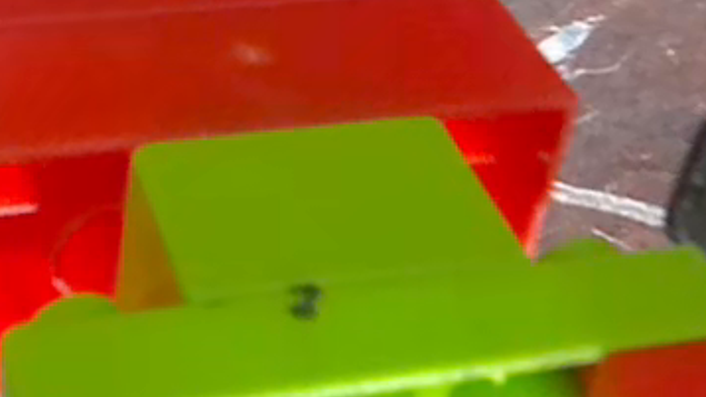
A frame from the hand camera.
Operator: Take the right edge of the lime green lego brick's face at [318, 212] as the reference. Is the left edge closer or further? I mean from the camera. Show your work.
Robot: Normal (right, down, forward): (0.16, -0.75, -0.64)
Result: Closer.
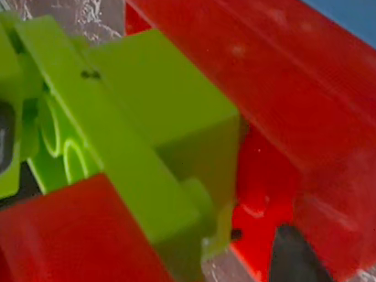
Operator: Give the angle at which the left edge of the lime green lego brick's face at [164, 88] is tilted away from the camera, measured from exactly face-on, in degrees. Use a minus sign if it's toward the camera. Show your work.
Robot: Normal (right, down, forward): (0.06, -0.74, -0.67)
Result: -3
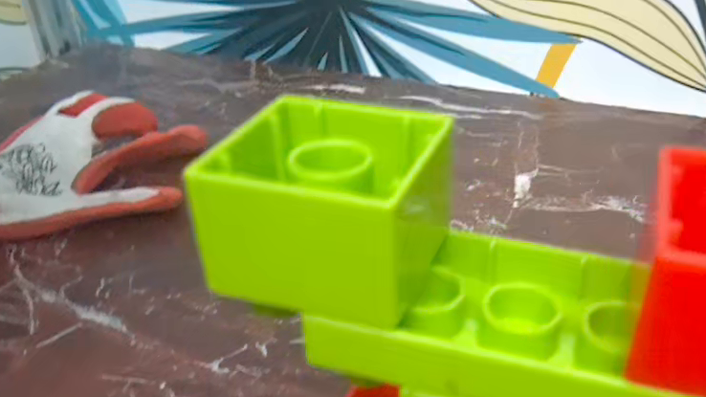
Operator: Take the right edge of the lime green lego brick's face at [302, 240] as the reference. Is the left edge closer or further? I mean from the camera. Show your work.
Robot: Normal (right, down, forward): (-0.33, 0.41, -0.85)
Result: Further.
